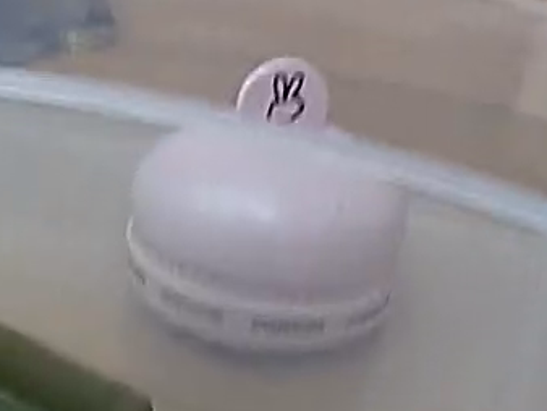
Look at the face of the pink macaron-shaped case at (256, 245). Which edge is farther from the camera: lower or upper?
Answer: lower
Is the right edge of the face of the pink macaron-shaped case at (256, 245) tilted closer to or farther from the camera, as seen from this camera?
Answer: closer
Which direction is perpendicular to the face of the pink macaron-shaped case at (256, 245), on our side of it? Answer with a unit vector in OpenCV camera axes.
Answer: x=-0.29, y=0.46, z=-0.84
